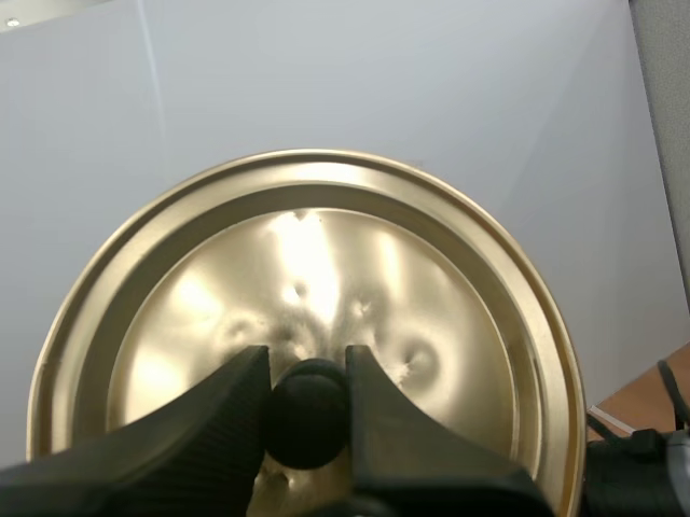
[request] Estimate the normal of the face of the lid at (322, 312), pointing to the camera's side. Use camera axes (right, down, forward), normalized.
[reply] (0.00, -0.17, -0.99)
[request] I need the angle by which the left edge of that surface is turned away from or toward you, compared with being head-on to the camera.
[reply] 3° away
